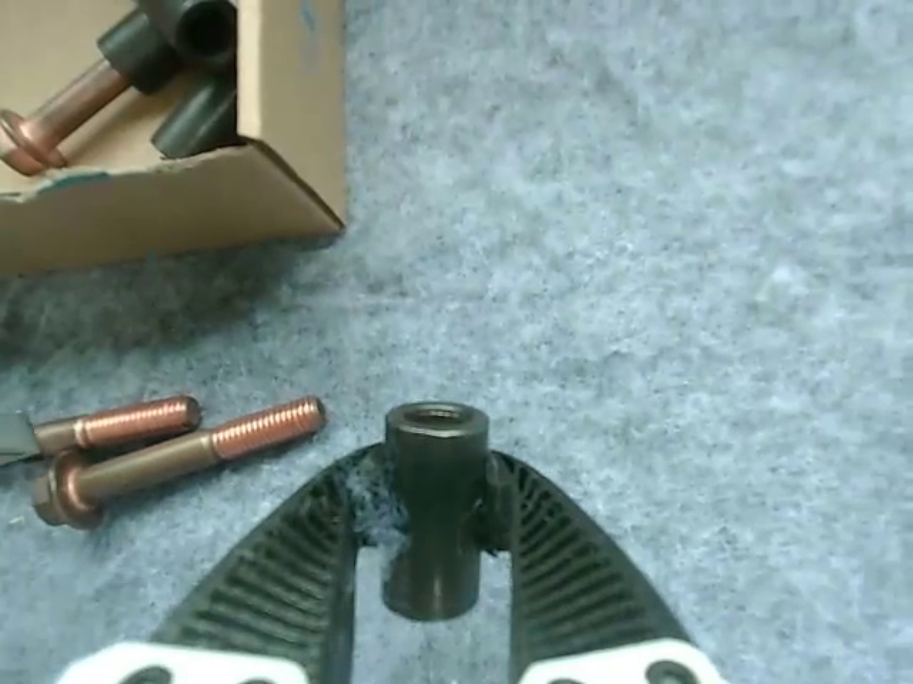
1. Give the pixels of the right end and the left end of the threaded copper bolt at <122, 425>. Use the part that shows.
<200, 411> and <36, 440>
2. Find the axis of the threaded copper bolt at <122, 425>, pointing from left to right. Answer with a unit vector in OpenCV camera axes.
x=0.98, y=-0.17, z=-0.04
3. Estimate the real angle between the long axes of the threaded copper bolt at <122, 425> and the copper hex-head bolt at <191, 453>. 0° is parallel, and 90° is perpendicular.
9°.
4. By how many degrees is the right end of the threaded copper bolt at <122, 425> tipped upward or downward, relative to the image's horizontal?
Up by 10°.
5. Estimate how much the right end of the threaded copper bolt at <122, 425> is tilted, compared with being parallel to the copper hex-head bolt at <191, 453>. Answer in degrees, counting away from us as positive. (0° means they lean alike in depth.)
0
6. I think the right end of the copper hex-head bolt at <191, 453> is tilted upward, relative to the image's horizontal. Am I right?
Yes.
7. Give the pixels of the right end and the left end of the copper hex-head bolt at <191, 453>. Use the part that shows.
<324, 408> and <33, 505>
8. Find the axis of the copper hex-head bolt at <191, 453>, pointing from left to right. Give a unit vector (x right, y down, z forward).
x=0.95, y=-0.32, z=-0.05
